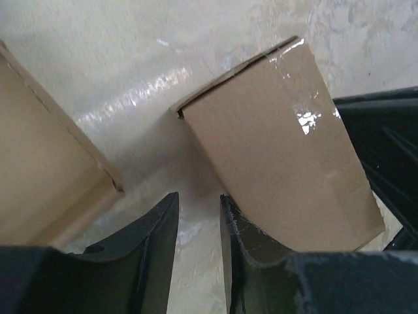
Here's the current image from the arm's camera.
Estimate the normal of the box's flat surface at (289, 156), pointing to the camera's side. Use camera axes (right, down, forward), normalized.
[0.11, 0.20, -0.97]

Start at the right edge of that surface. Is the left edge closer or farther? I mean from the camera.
closer

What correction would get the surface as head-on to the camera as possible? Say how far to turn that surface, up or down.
turn it up by 13 degrees

